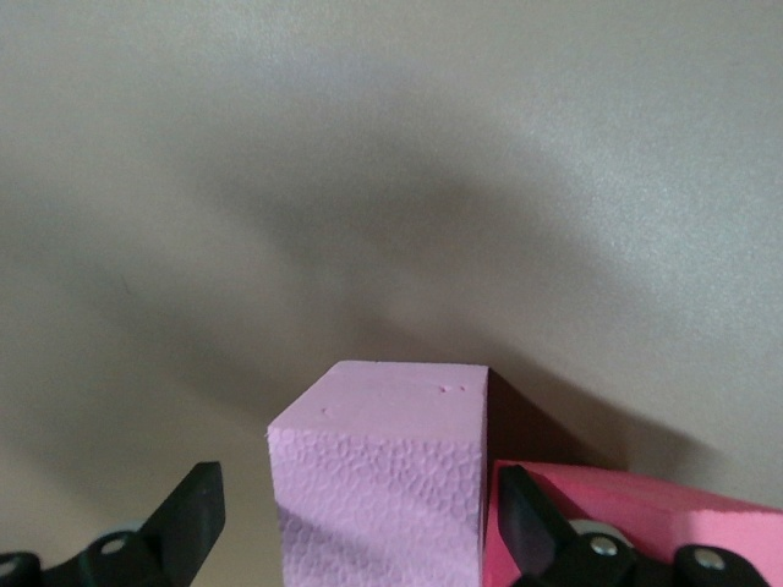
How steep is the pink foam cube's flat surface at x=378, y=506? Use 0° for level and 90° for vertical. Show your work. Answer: Normal (right, down, forward): x=-0.22, y=0.16, z=-0.96
Up: x=-0.26, y=0.17, z=-0.95
Result: 3°
